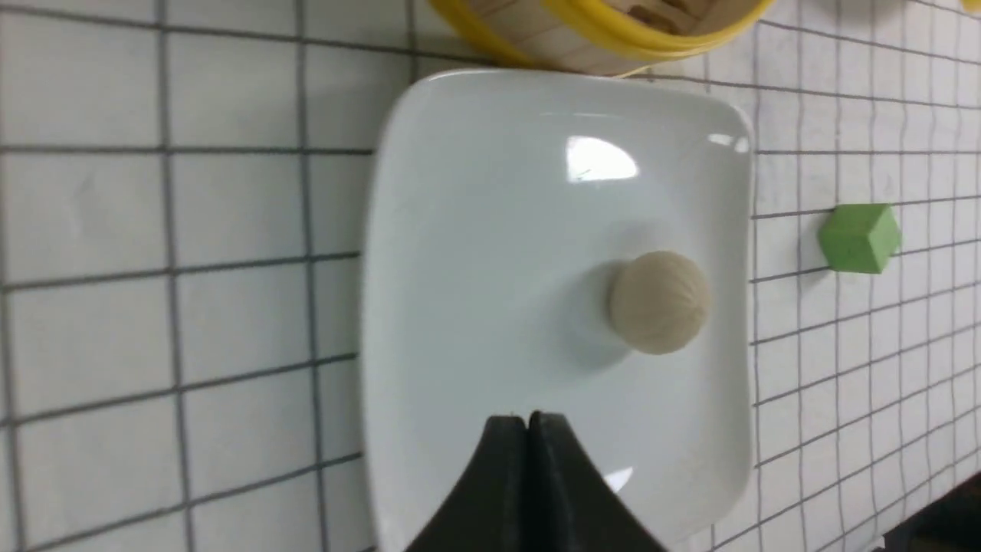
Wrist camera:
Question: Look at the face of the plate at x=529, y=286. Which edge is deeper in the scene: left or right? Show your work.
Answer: Normal (right, down, forward): (0.57, 0.05, -0.82)
Result: right

